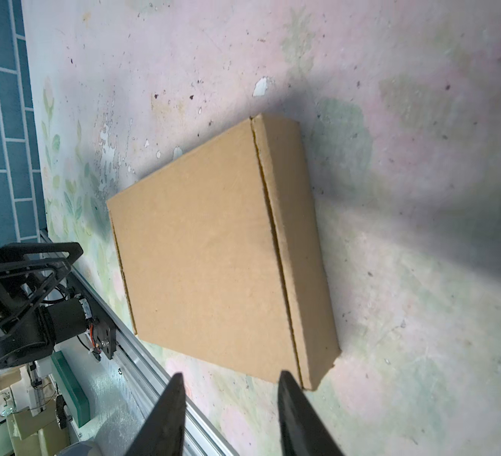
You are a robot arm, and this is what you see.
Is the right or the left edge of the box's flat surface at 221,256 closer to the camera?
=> right
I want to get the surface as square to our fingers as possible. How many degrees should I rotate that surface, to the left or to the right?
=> turn it right by 43 deg
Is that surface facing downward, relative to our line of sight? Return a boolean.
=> true
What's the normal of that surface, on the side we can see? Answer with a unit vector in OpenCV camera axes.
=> [-0.59, 0.16, -0.79]
